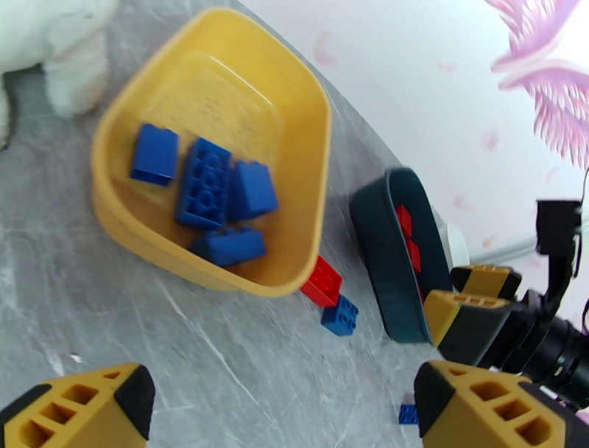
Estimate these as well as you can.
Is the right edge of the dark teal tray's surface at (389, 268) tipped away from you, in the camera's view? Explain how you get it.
Normal (right, down, forward): [-0.73, 0.20, -0.65]
Result: No.

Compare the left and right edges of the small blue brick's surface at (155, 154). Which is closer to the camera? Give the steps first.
Normal (right, down, forward): [0.68, -0.28, -0.68]
Result: Left.

